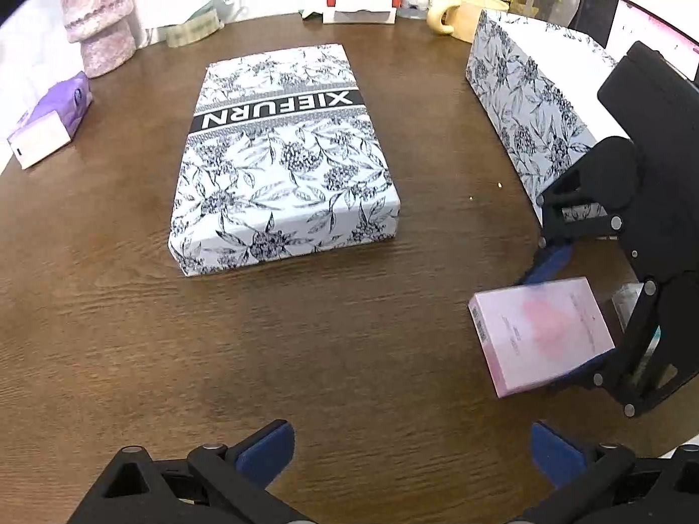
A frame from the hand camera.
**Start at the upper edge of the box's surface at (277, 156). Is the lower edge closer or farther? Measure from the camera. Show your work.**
Normal (right, down, forward): (0.00, -0.56, -0.83)
Result: closer

